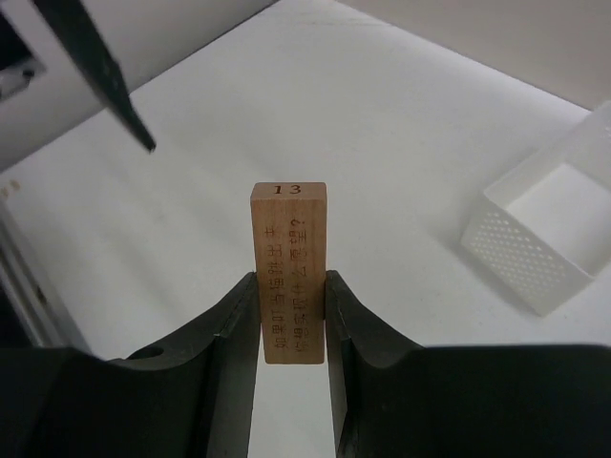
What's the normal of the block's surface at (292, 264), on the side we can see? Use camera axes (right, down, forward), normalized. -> (0.01, 0.40, -0.92)
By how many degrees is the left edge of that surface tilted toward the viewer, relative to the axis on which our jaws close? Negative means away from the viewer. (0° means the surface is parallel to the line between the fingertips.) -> 1
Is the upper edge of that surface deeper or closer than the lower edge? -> closer
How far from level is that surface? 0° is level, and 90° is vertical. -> 55 degrees
